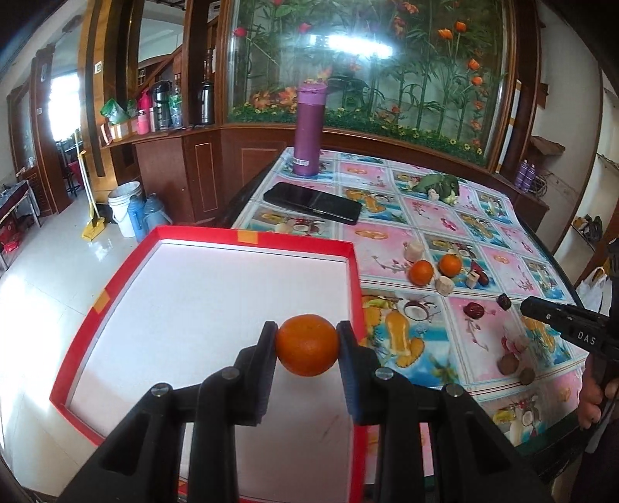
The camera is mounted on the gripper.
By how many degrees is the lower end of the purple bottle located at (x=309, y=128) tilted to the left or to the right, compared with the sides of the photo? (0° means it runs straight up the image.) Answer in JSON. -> {"direction": "left", "degrees": 5}
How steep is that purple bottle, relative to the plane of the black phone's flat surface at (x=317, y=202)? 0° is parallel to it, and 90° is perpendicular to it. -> 87 degrees
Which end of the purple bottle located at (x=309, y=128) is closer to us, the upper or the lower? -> upper
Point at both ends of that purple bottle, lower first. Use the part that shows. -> (x=304, y=176) and (x=313, y=81)
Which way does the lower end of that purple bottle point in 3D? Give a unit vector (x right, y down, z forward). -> x=-0.09, y=0.78, z=0.62
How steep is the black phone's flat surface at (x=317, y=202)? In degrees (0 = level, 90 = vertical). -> 4 degrees
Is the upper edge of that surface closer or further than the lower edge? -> further
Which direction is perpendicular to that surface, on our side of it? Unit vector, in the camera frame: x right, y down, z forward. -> x=0.13, y=-0.75, z=-0.65
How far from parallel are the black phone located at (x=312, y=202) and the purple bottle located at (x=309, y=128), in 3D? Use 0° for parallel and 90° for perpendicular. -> 87 degrees
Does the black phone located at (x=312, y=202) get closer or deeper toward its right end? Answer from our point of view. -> closer
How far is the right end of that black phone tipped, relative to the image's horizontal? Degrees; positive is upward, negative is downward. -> -15
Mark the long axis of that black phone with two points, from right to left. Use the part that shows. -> (x=360, y=215) and (x=264, y=190)
